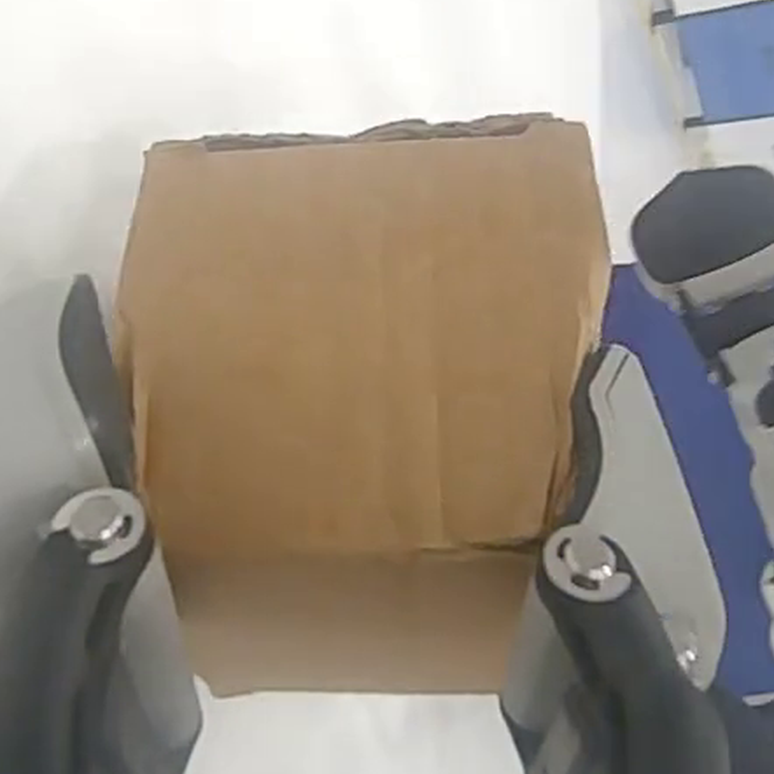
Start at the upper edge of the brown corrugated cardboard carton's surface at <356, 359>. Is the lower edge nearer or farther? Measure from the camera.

Nearer

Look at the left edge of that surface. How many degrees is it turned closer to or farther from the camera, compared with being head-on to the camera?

0 degrees

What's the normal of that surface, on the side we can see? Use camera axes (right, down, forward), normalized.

(0.04, -0.29, -0.96)

